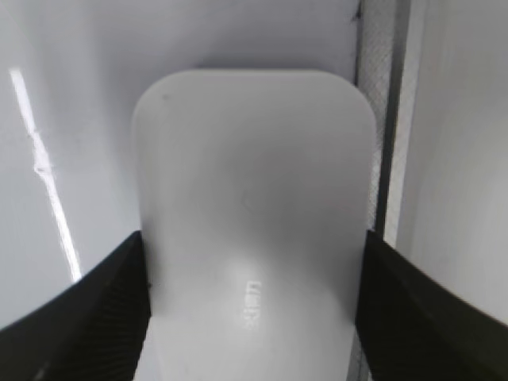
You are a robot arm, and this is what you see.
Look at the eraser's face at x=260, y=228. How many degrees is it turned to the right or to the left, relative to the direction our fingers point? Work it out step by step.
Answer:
Normal (right, down, forward): (0.06, 0.29, -0.95)
Fingers: (-0.02, -0.45, 0.89)
Result: right by 2°
